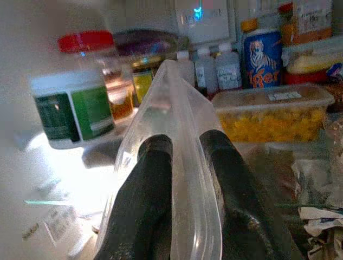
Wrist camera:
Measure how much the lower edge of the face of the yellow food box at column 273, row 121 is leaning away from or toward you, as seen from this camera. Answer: 23° away
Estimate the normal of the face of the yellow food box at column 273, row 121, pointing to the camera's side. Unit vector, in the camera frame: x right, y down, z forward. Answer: [-0.33, 0.43, -0.84]
